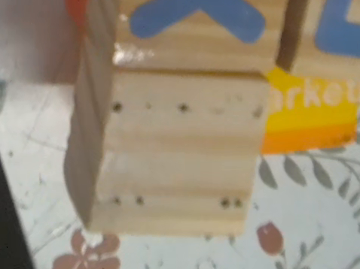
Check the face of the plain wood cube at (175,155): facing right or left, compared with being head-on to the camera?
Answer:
Right.
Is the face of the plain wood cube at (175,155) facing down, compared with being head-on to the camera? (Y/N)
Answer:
Y
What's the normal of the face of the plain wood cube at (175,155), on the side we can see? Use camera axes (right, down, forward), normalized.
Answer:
(0.44, 0.53, -0.72)
